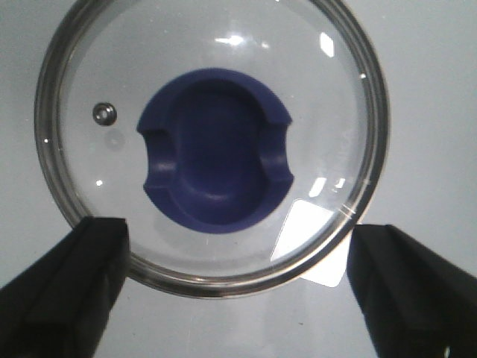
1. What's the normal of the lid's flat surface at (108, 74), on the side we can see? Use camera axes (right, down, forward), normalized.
[0.05, 0.23, -0.97]
